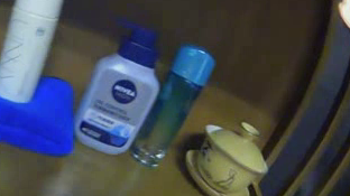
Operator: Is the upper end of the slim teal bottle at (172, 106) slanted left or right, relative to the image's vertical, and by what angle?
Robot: Right by 27 deg
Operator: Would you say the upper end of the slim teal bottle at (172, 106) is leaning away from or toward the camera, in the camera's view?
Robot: Toward the camera
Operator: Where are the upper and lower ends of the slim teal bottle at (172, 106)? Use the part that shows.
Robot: (199, 46) and (139, 164)
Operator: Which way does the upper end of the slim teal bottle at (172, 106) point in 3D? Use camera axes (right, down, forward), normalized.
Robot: x=0.43, y=-0.84, z=-0.32
